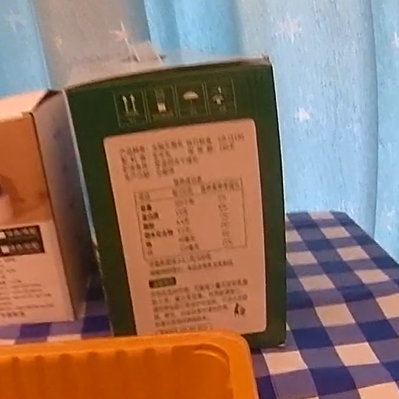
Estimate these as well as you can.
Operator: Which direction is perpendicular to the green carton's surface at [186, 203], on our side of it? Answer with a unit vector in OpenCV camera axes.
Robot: (0.16, 0.29, -0.94)
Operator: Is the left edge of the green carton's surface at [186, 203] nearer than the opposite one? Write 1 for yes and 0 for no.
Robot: 1
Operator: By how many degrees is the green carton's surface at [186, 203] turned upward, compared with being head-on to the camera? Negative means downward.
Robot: -17
